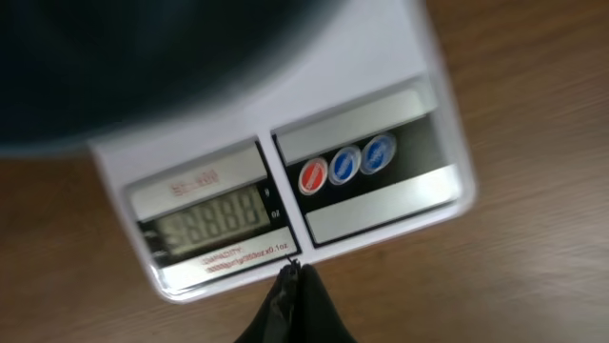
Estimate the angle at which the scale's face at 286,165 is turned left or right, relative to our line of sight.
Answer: 7° left.
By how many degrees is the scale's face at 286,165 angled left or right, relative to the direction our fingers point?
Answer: 4° left.
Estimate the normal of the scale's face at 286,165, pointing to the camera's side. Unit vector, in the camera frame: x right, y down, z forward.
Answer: x=-0.07, y=0.15, z=-0.99
